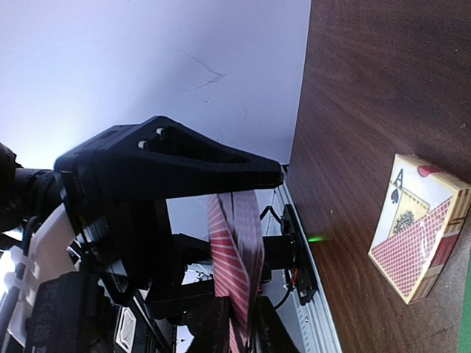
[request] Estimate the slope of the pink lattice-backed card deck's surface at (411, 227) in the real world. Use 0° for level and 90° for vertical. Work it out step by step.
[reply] Normal (right, down, forward): [-1.00, 0.01, -0.09]
Up: [-1.00, 0.00, -0.08]
Result: 1°
